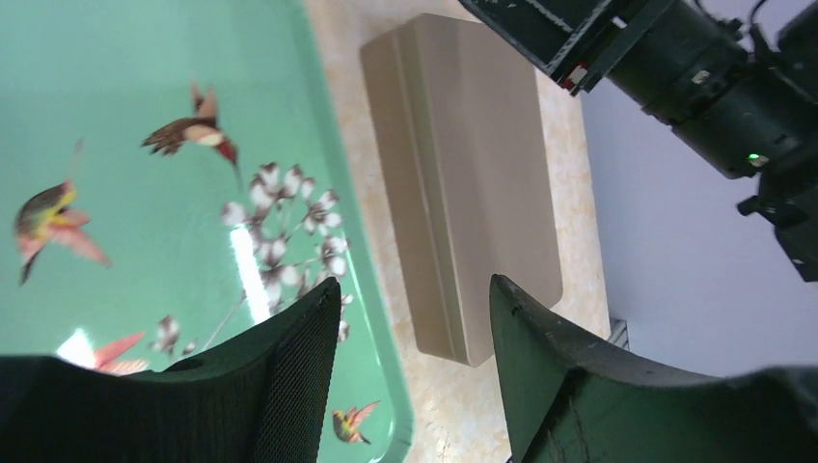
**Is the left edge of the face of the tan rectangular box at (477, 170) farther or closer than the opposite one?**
closer

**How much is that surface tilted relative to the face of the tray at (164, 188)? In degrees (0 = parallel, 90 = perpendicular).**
1 deg

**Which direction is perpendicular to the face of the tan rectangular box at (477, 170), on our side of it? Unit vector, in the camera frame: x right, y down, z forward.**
(0.69, -0.01, -0.73)

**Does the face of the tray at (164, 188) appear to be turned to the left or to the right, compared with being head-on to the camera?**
to the right

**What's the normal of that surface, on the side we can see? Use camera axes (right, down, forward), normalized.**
(0.69, -0.01, -0.72)

